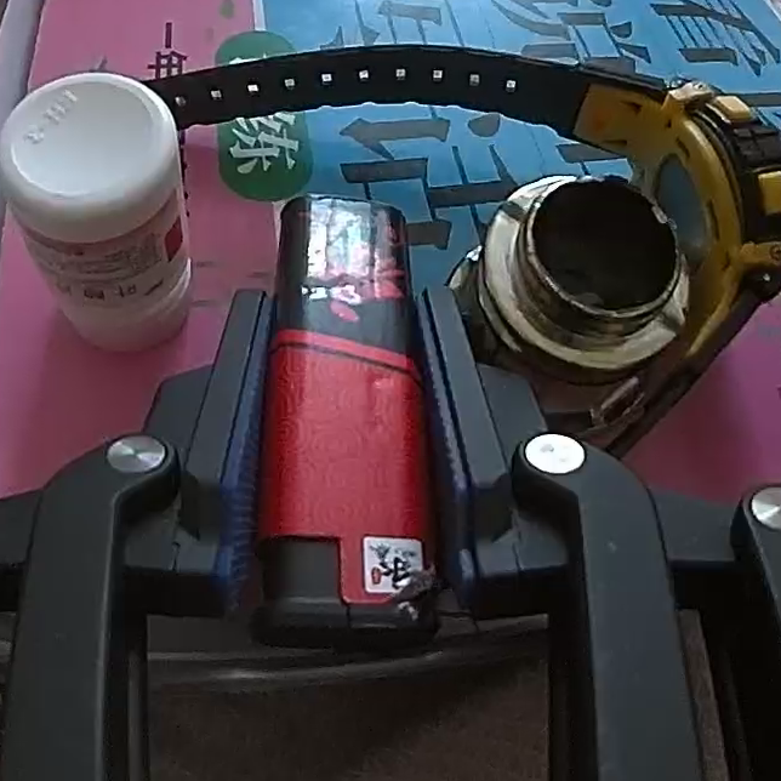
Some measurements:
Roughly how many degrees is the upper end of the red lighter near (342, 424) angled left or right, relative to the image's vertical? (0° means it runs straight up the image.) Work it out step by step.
Ends: upper (337, 196); lower (347, 650)
Result: left by 1°
